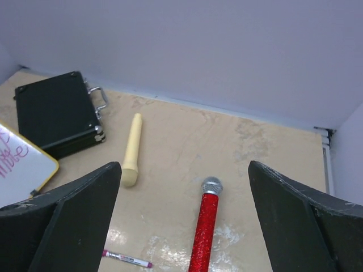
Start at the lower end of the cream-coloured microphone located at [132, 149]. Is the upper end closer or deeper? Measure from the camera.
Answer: Deeper
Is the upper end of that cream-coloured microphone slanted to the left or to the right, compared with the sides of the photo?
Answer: To the right
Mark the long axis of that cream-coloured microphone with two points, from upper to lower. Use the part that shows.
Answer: [138, 113] and [127, 186]
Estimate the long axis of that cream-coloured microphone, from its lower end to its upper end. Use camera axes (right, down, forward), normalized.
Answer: x=-0.02, y=-0.74, z=0.67
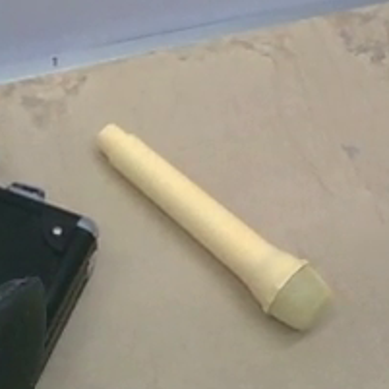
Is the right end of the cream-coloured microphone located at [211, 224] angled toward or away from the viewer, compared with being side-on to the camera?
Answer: Toward the viewer
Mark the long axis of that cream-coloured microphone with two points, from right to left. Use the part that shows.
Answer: [318, 317] and [102, 129]
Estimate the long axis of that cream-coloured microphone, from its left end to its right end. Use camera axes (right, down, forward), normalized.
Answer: x=0.69, y=0.60, z=-0.42
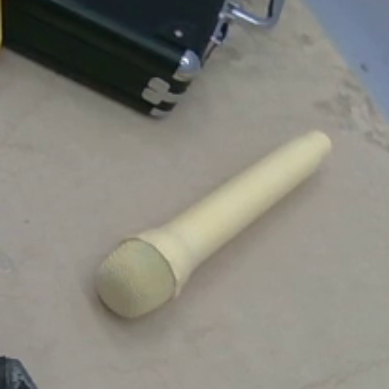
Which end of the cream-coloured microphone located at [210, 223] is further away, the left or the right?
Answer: The right end
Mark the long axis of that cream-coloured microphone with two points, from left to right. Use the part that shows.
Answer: [104, 303] and [326, 135]
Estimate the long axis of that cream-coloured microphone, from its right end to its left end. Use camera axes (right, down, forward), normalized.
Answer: x=-0.56, y=0.40, z=-0.72
